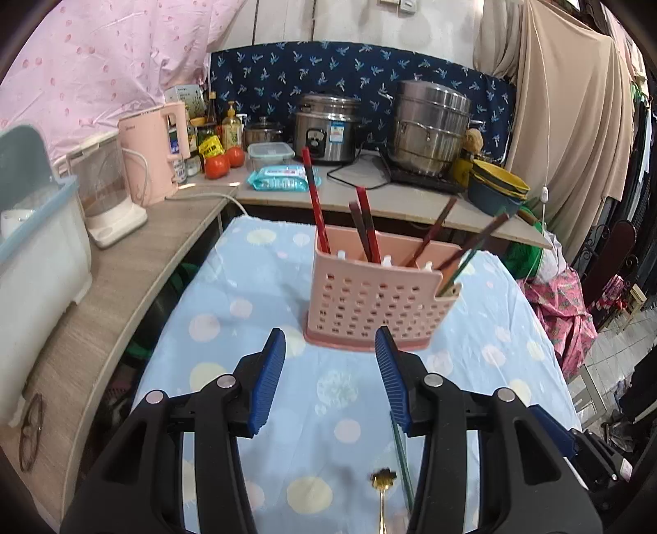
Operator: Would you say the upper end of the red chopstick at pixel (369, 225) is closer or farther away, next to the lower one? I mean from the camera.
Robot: Closer
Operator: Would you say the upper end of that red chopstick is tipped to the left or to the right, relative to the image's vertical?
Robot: To the left
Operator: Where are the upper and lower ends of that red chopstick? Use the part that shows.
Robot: (360, 186) and (377, 264)
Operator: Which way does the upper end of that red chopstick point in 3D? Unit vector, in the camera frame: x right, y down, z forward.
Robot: [-0.28, -0.72, -0.64]
